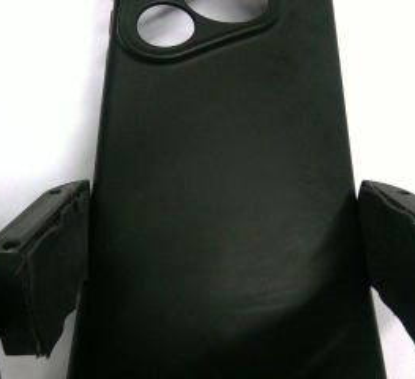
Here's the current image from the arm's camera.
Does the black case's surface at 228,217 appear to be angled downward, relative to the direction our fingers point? nope
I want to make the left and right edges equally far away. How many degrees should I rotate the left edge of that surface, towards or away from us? turn it away from us by 6°
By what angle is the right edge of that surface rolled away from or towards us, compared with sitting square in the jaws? 0°
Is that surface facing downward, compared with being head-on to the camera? nope
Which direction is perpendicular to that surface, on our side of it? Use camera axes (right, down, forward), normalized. x=0.04, y=-0.28, z=-0.96
